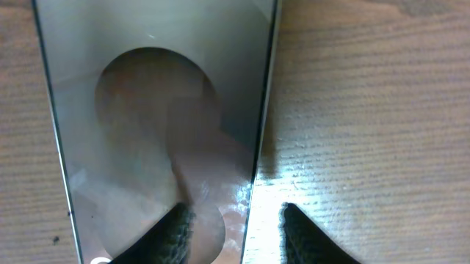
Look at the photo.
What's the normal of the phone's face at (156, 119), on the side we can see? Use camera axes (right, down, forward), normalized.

[0.04, 0.35, -0.94]

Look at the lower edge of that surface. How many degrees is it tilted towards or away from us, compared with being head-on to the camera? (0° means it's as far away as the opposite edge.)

18° away

